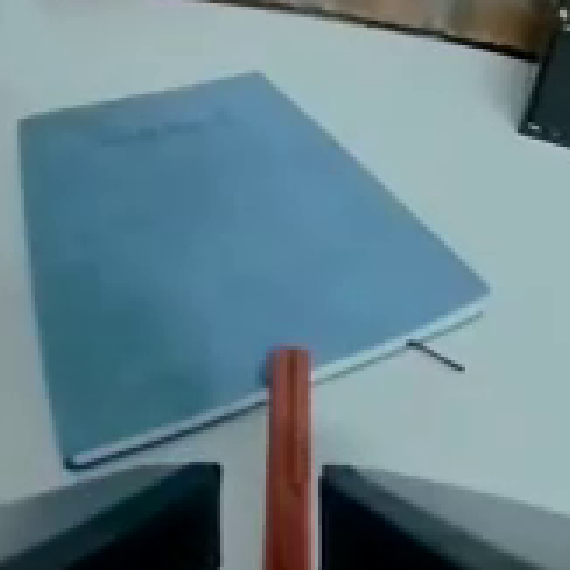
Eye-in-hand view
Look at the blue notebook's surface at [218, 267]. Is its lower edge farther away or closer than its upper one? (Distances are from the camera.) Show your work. Normal (right, down, forward): [0.01, -0.69, -0.72]
Result: Closer.
